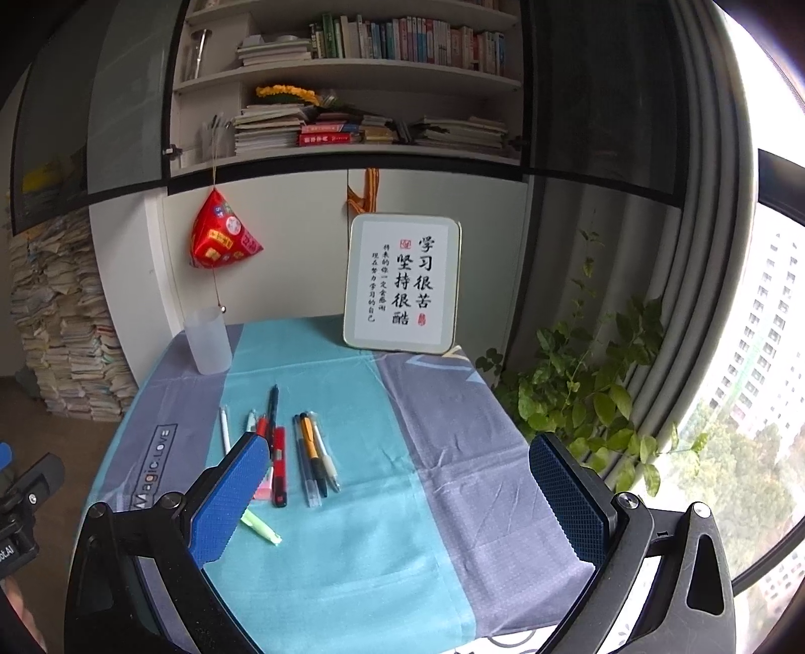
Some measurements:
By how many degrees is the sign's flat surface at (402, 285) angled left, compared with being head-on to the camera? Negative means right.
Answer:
4
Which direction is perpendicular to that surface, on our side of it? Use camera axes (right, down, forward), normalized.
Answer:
x=-0.07, y=0.04, z=-1.00
